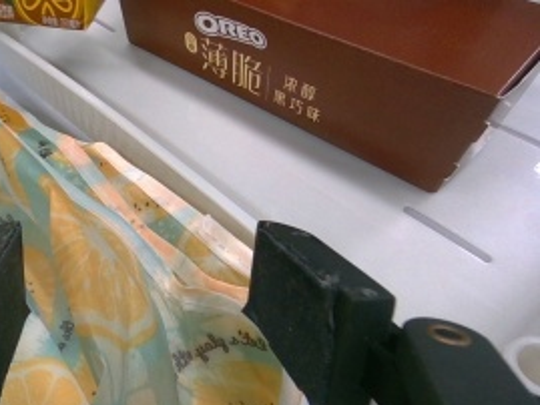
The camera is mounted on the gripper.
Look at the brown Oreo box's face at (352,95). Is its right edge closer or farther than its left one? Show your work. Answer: Normal (right, down, forward): x=-0.58, y=0.65, z=-0.49
Result: Closer
